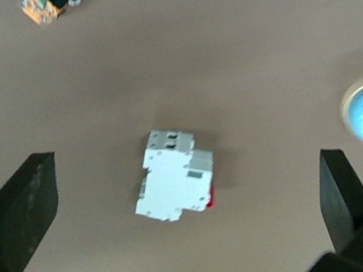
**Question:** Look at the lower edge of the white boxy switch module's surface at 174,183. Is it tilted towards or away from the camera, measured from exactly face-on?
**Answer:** Away.

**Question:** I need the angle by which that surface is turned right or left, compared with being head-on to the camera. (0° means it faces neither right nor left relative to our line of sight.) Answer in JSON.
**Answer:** {"direction": "left", "degrees": 5}

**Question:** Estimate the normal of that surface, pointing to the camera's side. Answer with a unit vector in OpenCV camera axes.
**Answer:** (-0.06, 0.49, -0.87)

